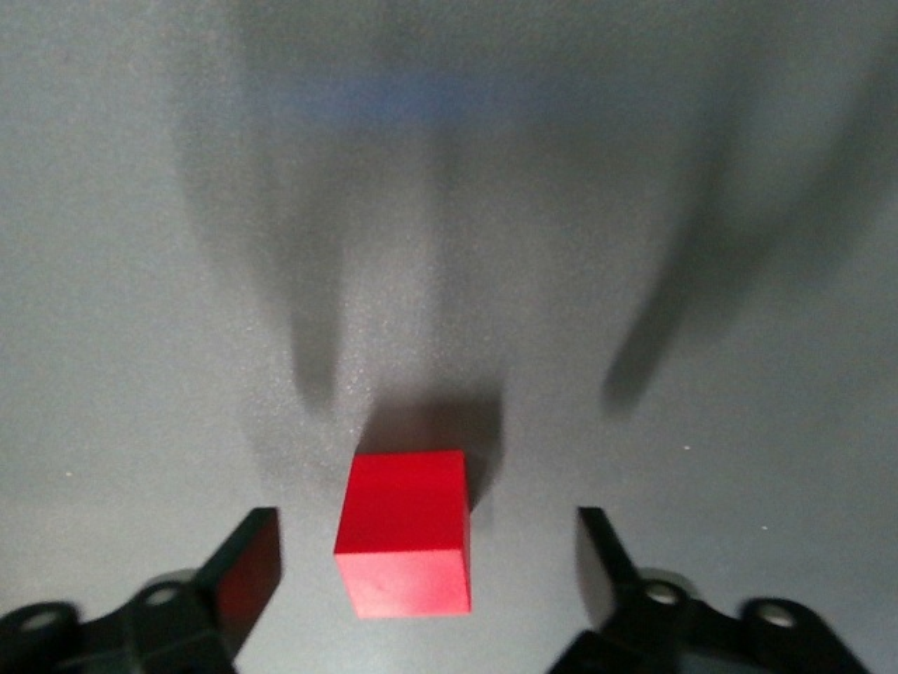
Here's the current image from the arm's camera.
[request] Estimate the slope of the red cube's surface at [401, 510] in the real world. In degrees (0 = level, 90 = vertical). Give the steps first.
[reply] Normal (right, down, forward): (-0.09, -0.80, -0.59)
Up: (-0.03, 0.58, -0.81)
Result: 89°
